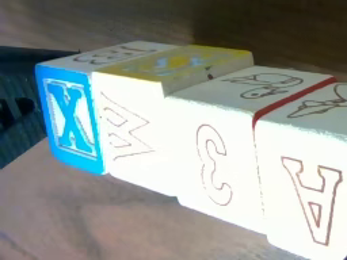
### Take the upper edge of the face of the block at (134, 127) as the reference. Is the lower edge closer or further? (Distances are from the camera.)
further

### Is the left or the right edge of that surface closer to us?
right

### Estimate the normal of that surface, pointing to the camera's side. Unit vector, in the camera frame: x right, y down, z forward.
[-0.80, 0.29, -0.53]

